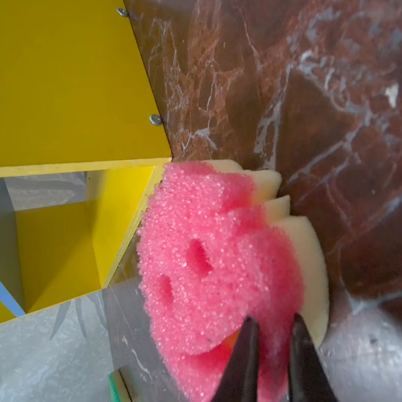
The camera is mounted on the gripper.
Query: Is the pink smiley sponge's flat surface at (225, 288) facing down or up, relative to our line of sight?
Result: down
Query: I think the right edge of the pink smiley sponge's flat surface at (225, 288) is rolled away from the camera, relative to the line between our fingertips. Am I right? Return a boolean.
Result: false
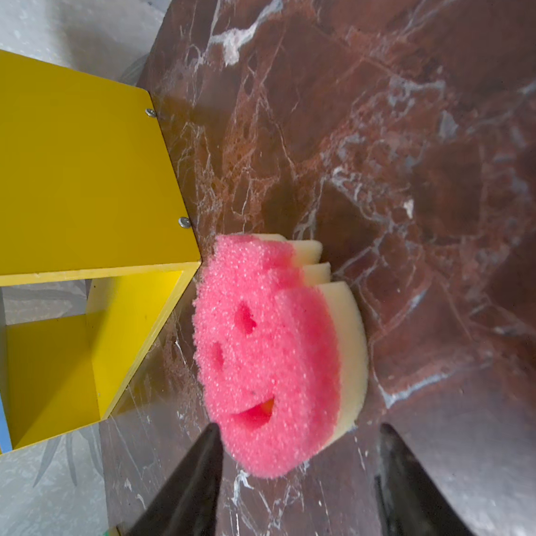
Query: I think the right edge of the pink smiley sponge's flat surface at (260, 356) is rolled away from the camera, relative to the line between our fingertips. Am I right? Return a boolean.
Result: false
